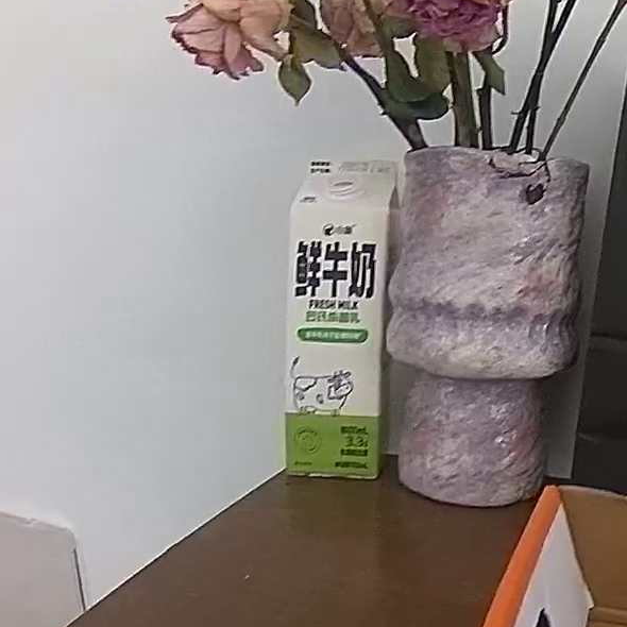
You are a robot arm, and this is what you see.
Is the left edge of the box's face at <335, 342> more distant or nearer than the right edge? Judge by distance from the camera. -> more distant
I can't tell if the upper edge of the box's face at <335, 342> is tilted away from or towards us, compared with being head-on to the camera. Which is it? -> towards
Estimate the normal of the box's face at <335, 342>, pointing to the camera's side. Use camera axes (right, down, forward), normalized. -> [-0.23, 0.12, -0.97]
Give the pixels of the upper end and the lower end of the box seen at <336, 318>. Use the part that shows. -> <343, 160> and <335, 478>
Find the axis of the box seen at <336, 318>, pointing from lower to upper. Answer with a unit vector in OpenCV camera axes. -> [0.00, -0.99, -0.12]
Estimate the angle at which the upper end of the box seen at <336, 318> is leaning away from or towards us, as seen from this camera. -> towards by 7 degrees
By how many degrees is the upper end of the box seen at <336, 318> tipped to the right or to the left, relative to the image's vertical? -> right by 1 degree
